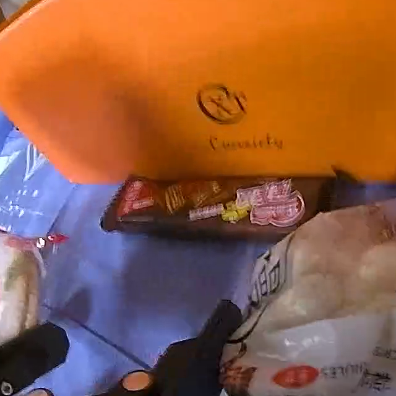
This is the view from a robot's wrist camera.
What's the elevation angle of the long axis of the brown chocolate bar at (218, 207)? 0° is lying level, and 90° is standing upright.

1°.

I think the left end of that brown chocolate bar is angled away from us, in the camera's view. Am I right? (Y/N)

Y

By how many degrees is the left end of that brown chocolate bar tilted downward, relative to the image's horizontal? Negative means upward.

1

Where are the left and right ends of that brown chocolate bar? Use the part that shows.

(100, 209) and (337, 205)

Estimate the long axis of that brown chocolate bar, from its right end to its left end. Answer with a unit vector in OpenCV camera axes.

x=-0.80, y=0.02, z=0.60

